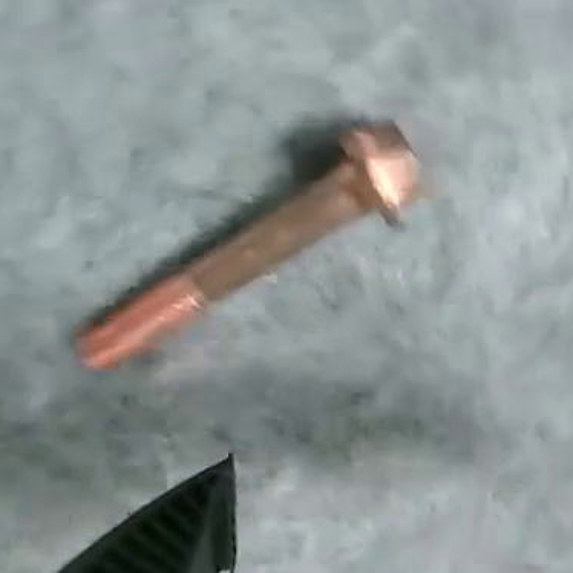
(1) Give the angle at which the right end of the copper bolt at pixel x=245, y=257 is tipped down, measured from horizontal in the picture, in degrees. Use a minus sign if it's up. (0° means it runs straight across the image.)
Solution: -32
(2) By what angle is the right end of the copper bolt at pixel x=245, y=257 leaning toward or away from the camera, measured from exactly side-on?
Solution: 20 degrees toward
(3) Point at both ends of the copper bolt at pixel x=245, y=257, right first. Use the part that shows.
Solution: x=412, y=152 and x=81, y=359
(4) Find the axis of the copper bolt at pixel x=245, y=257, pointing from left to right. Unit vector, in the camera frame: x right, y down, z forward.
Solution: x=0.83, y=-0.48, z=-0.28
